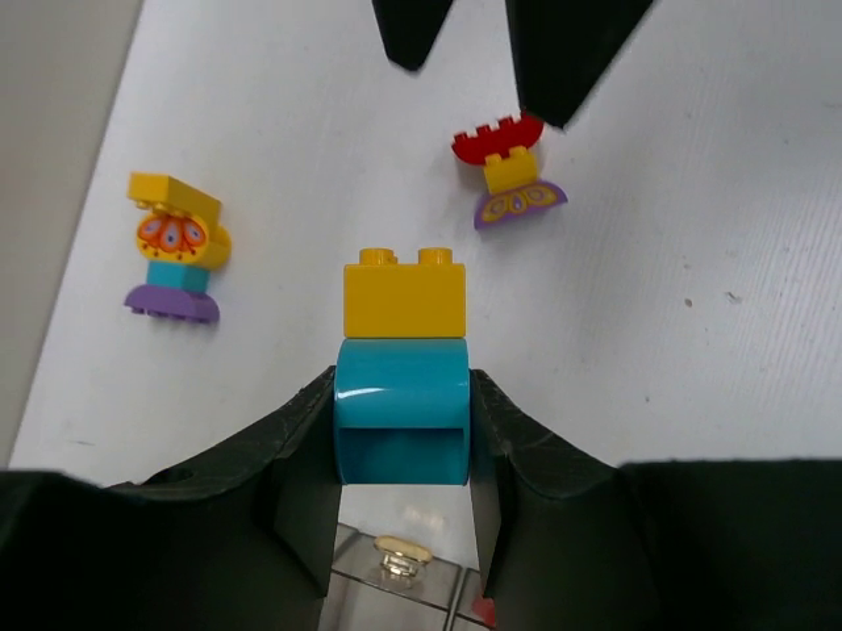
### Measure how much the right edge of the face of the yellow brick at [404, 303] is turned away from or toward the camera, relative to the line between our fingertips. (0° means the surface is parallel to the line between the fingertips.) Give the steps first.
Normal (right, down, forward): x=0.00, y=-0.02, z=-1.00
Line between the fingertips: x=1.00, y=-0.01, z=-0.01
Result: Away by 1 degree

